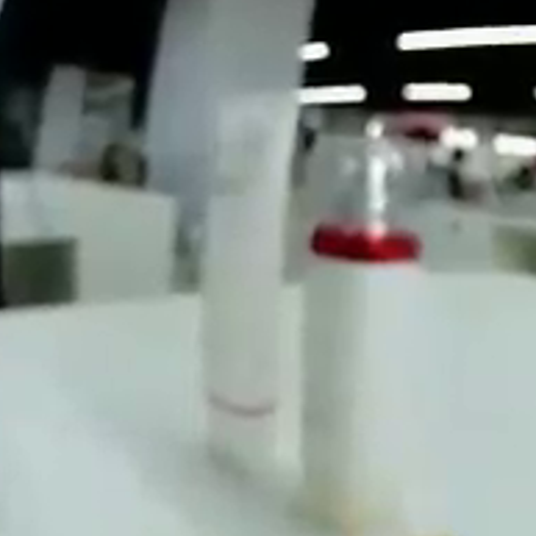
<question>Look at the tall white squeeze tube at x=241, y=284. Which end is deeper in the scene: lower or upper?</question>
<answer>Lower.</answer>
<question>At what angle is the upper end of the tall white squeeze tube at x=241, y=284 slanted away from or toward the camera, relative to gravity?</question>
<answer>Away by 2 deg.</answer>
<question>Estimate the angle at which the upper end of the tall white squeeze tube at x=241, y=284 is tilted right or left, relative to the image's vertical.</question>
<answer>Right by 2 deg.</answer>
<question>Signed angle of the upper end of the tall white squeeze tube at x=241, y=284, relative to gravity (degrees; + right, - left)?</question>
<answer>0</answer>
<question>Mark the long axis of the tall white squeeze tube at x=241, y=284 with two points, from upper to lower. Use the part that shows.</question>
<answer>x=257, y=92 and x=246, y=476</answer>
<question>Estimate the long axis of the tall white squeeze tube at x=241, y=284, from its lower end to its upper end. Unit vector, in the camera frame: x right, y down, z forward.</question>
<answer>(0.04, -0.99, -0.14)</answer>
